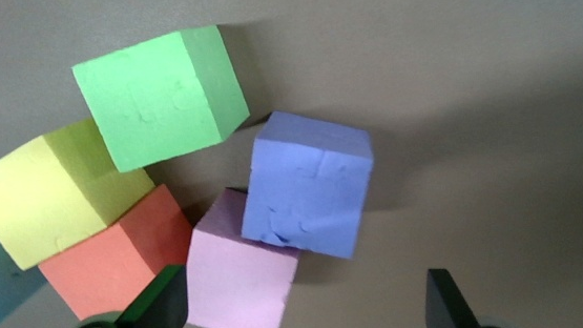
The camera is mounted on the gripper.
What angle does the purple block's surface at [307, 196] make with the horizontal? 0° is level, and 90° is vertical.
1 deg
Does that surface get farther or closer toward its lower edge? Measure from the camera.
Farther
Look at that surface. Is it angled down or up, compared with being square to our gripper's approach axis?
Down
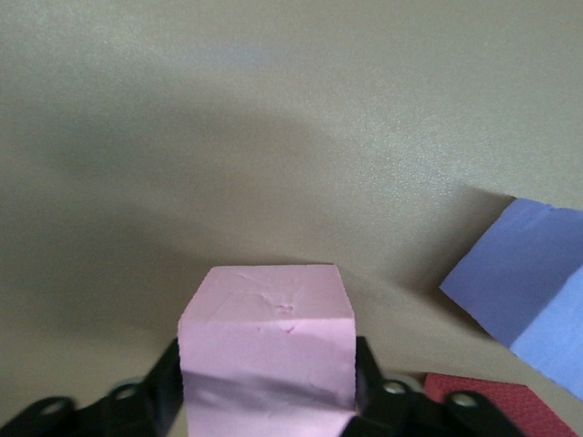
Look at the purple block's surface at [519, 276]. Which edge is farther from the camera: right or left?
The left edge
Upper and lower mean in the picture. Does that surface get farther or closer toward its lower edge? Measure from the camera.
Closer
